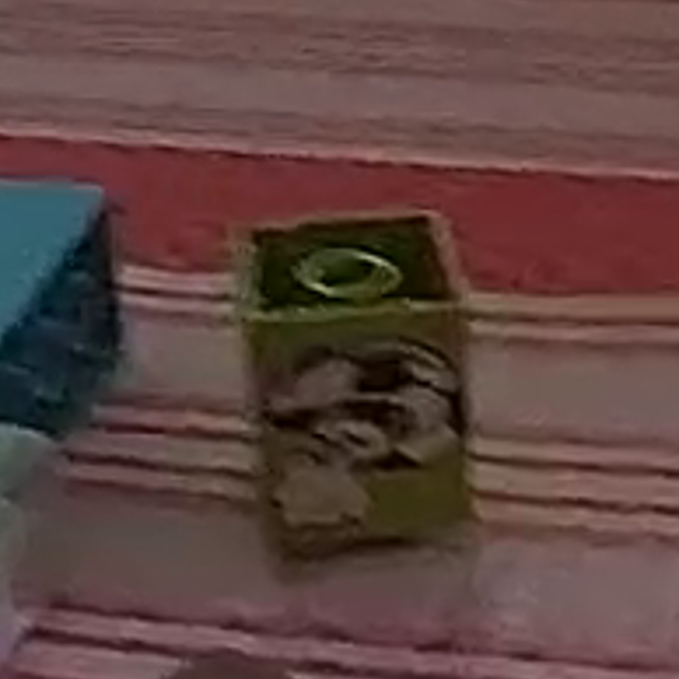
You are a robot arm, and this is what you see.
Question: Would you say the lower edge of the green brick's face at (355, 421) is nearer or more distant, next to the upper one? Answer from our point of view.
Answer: More distant

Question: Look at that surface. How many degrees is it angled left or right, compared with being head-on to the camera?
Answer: 5 degrees right

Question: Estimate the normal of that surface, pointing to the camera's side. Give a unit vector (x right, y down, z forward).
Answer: x=0.07, y=0.49, z=-0.87

